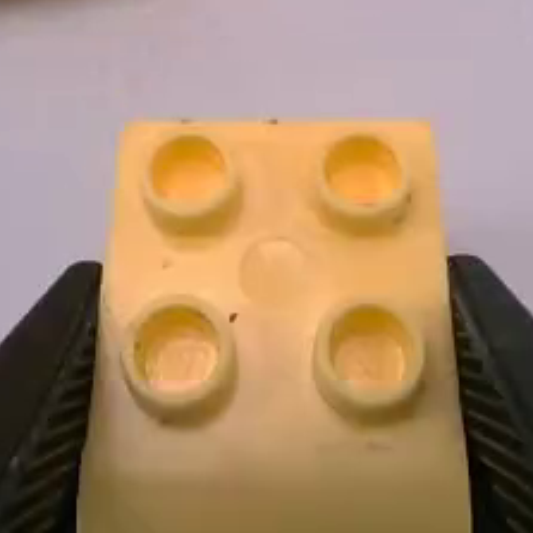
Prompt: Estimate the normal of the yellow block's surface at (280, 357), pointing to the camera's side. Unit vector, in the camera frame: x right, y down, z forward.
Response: [-0.02, -0.30, -0.95]

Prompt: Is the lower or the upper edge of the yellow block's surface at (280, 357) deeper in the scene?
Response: Upper.

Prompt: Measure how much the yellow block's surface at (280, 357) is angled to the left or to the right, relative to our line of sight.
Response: 0°.

